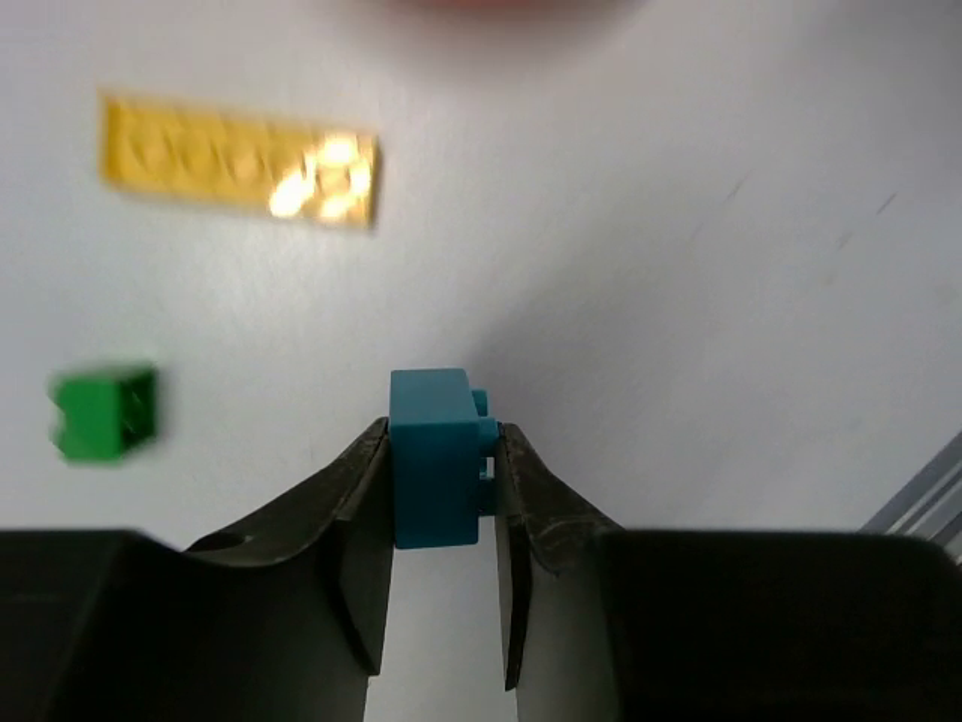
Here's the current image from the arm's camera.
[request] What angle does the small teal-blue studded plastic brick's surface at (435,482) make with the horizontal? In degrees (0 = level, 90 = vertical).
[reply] 11°.
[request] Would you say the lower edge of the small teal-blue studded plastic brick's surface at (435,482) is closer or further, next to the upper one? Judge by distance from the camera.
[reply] Further.
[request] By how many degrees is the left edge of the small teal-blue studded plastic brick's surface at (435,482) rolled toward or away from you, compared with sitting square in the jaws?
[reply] 4° toward.
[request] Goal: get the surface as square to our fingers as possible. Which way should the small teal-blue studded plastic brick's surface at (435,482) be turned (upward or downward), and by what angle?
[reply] Turn it 31° down.
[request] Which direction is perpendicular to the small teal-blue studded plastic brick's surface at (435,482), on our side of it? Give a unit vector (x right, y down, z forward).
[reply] x=0.08, y=0.33, z=-0.94
